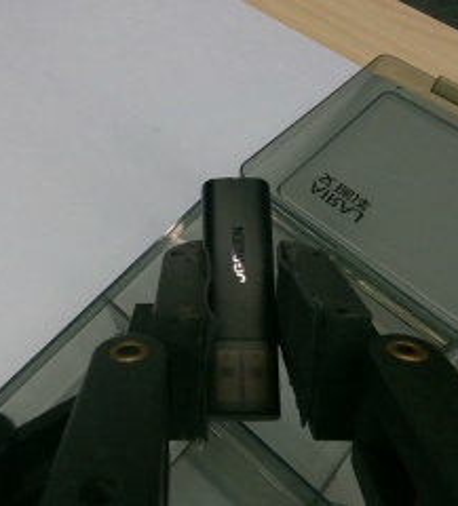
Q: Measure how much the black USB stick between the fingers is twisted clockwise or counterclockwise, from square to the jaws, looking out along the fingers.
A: 0 degrees
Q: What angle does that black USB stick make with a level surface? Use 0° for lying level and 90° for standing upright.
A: 4 degrees
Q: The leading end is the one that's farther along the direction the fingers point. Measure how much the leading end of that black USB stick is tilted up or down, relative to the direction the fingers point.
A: 49 degrees up
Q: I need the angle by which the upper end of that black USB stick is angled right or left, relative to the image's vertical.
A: 2 degrees left
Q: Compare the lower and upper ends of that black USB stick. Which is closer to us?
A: Lower
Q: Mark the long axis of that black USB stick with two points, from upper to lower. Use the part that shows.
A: (x=238, y=179) and (x=245, y=418)
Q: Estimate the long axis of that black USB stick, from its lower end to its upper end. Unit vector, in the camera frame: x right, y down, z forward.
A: (-0.02, -0.92, 0.38)
